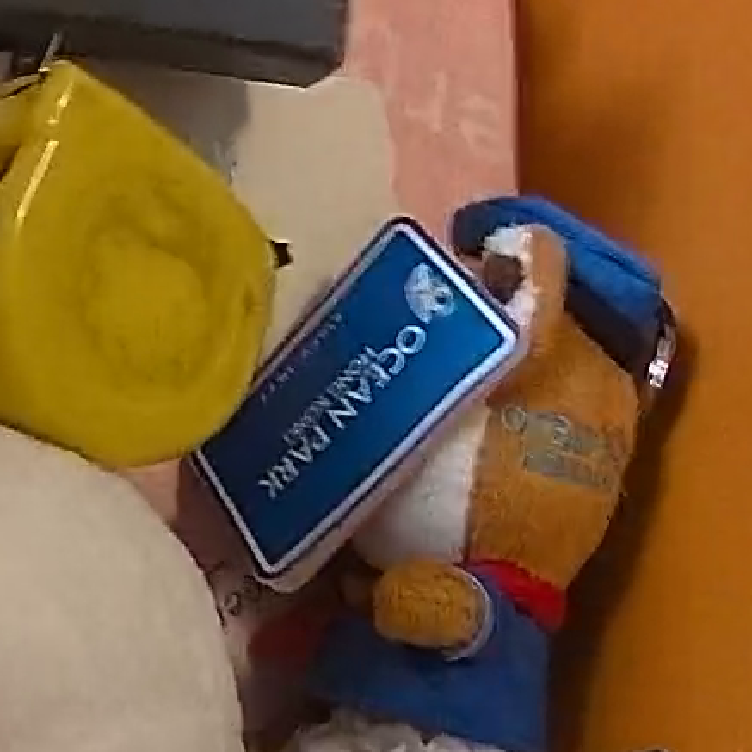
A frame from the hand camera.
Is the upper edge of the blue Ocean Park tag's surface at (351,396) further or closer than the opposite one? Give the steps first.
Normal (right, down, forward): x=-0.47, y=-0.33, z=-0.82
Result: Further.
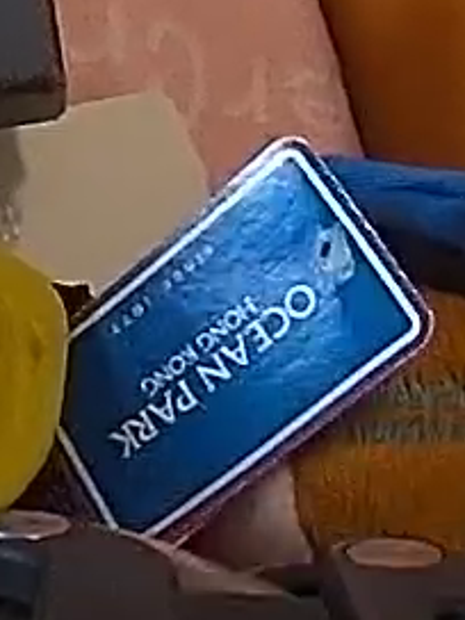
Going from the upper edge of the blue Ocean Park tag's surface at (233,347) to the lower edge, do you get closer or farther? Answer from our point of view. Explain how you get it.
Normal (right, down, forward): x=-0.31, y=-0.25, z=-0.92
Result: Closer.
